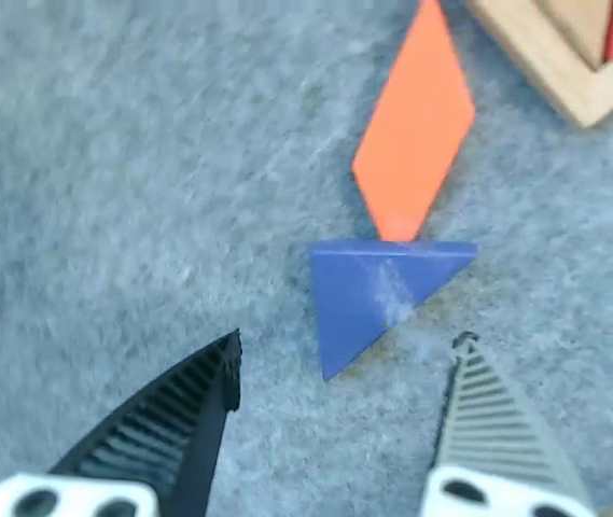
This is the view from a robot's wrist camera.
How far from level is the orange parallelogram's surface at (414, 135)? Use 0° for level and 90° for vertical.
2 degrees
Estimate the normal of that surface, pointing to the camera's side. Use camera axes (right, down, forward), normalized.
x=-0.16, y=0.28, z=-0.95
